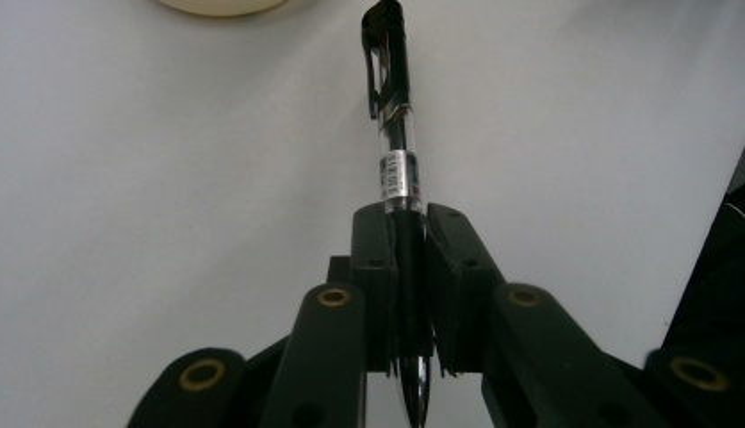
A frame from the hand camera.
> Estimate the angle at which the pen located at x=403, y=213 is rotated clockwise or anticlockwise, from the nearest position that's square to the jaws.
3° anticlockwise
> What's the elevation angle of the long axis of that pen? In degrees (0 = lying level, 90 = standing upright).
0°
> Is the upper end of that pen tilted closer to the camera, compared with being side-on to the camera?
no
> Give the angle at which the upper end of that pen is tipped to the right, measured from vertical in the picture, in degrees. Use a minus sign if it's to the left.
-5
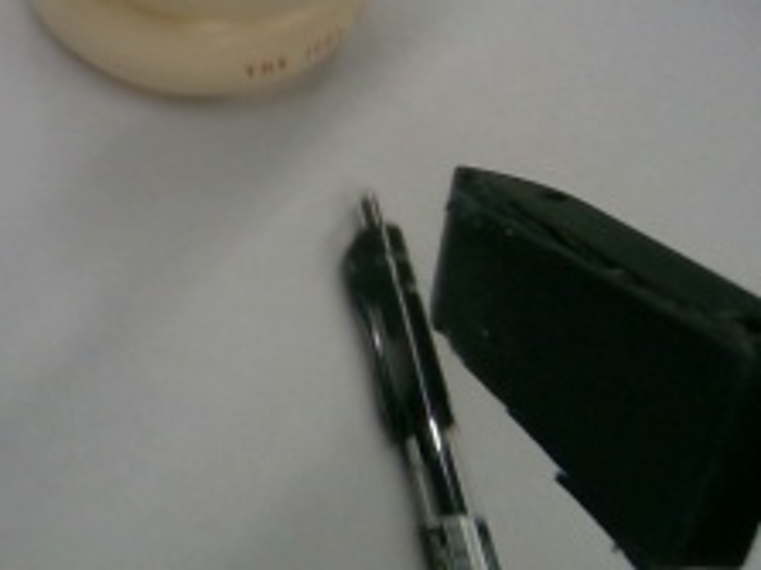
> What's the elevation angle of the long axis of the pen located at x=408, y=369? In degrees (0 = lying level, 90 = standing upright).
1°
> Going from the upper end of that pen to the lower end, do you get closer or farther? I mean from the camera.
closer
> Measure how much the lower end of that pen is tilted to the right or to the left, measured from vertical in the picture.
15° to the right
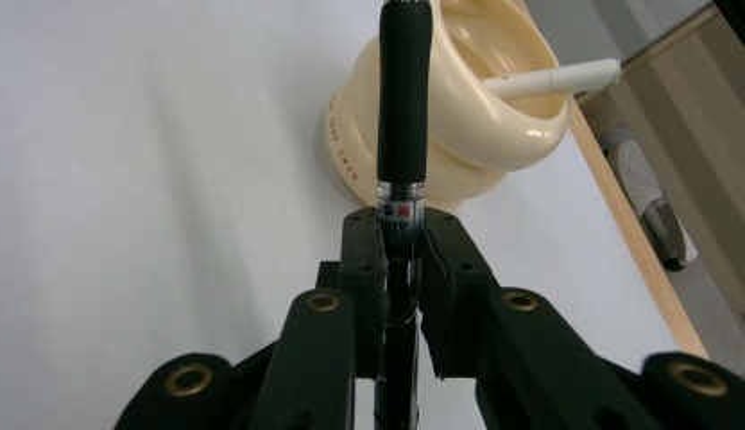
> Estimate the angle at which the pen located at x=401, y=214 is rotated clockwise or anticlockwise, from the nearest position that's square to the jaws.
0°
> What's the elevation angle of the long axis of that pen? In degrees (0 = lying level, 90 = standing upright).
30°
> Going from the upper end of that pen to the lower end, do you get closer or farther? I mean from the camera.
farther
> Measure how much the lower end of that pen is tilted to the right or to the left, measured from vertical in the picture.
1° to the left
